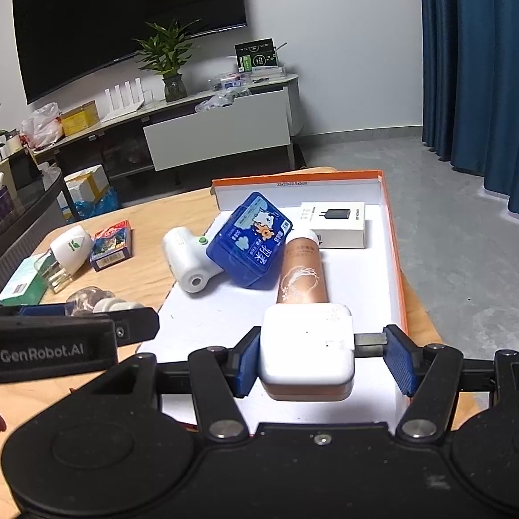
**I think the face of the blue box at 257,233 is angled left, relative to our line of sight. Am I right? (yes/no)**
No

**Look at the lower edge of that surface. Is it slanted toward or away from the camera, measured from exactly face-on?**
Toward

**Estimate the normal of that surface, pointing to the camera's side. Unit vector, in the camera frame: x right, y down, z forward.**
x=0.52, y=-0.48, z=-0.71

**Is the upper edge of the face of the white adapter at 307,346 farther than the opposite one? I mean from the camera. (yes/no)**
Yes

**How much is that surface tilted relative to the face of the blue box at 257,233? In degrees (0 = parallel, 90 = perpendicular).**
40 degrees

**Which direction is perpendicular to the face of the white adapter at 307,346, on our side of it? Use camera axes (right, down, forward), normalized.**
x=-0.14, y=-0.67, z=-0.73

